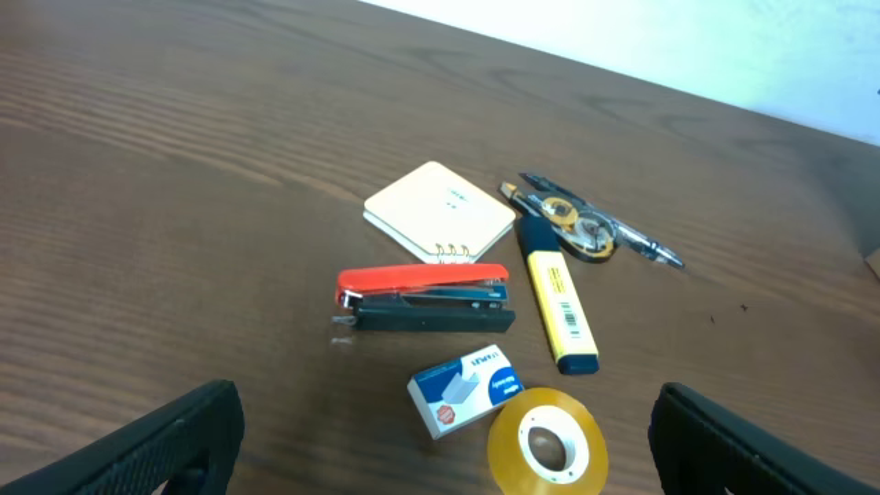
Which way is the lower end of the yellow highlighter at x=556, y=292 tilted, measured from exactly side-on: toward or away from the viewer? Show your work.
Ends: lower x=583, y=375; upper x=530, y=214
Axis, upper to lower (right, down, forward): (0.11, 0.76, -0.64)
Result: Toward.
